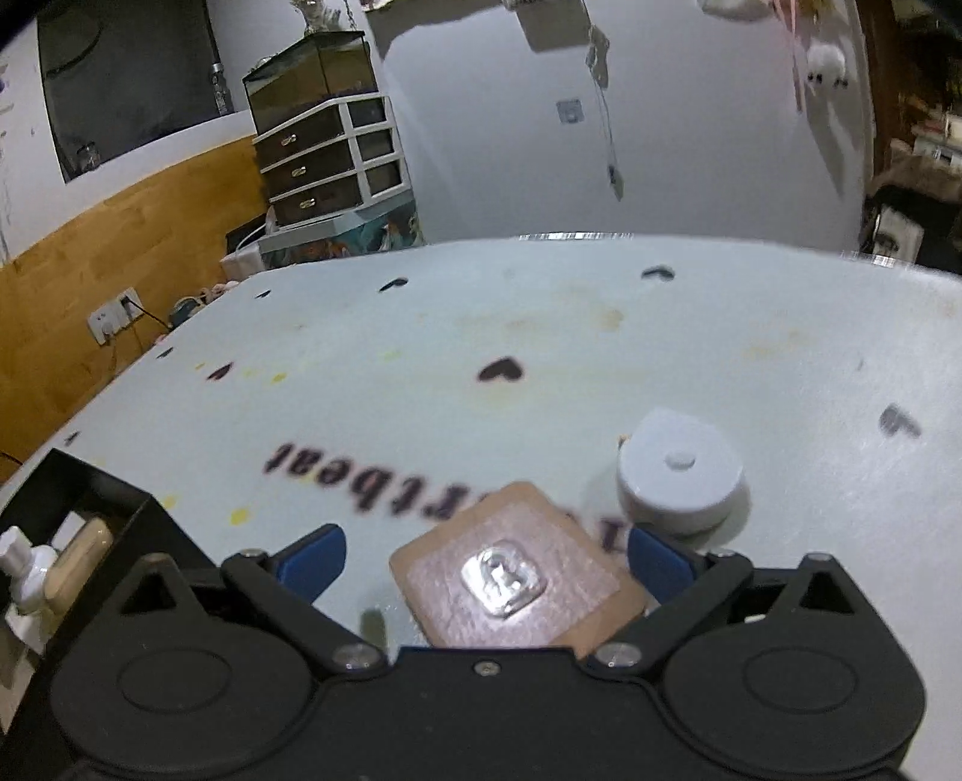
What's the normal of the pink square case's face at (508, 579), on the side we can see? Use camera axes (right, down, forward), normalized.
[-0.22, -0.79, -0.57]
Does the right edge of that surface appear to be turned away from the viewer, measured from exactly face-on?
no
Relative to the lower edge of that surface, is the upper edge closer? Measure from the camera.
no
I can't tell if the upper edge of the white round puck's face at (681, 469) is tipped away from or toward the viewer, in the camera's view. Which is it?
away from the viewer
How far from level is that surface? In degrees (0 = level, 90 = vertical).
1 degree
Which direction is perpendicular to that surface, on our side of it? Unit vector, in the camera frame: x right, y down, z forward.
[-0.21, -0.79, -0.58]
